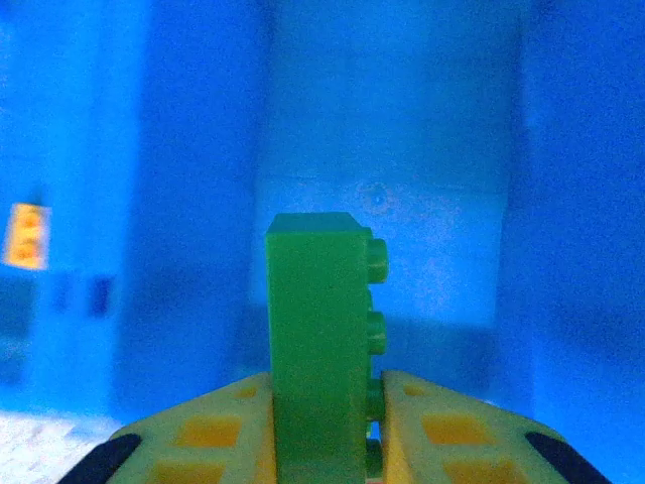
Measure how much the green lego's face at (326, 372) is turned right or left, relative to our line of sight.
right by 3 degrees
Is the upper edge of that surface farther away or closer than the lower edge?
closer
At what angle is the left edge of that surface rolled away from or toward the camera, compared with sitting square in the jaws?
toward by 3 degrees
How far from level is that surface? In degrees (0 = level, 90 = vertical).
13 degrees
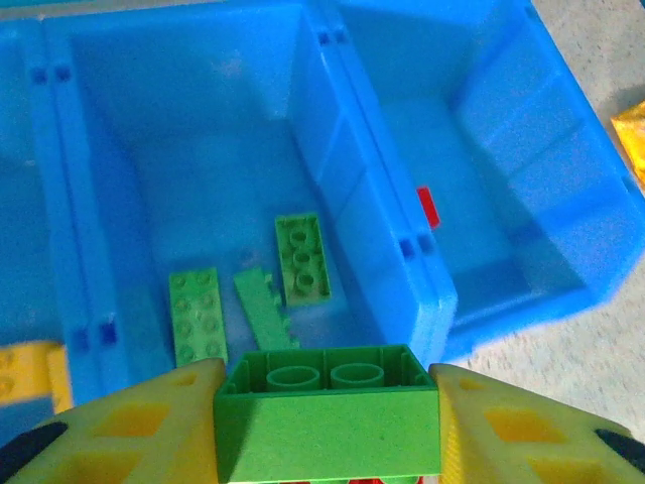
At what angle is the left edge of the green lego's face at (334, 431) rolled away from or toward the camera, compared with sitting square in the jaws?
toward by 4 degrees
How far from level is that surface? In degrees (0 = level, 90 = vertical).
16 degrees
